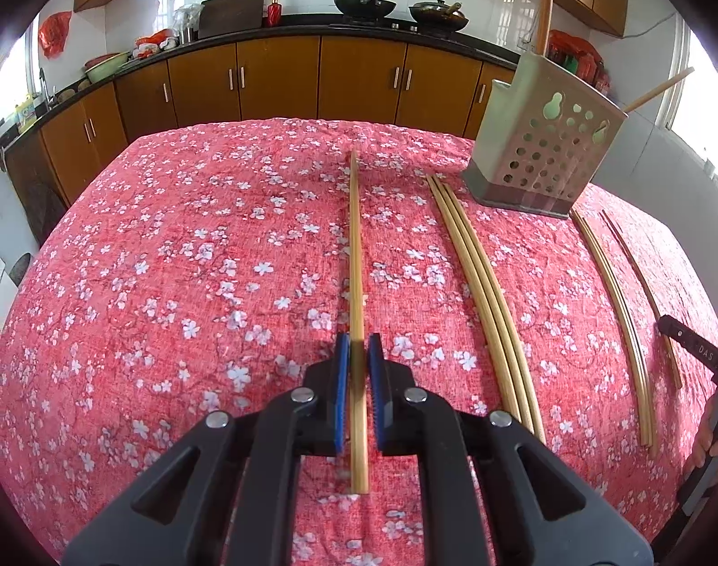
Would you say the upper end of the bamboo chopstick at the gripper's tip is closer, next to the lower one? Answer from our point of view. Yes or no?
no
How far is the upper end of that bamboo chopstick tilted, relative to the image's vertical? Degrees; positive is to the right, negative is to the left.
-1
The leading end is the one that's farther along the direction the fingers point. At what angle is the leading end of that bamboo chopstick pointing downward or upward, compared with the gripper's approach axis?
35° upward
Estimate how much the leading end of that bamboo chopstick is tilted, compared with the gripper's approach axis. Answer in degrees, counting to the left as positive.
1
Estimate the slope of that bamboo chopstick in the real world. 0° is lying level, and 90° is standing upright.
1°
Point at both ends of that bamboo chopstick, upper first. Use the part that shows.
x=353, y=149 and x=360, y=493
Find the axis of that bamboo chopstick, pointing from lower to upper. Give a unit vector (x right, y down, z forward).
[-0.02, -0.79, 0.61]
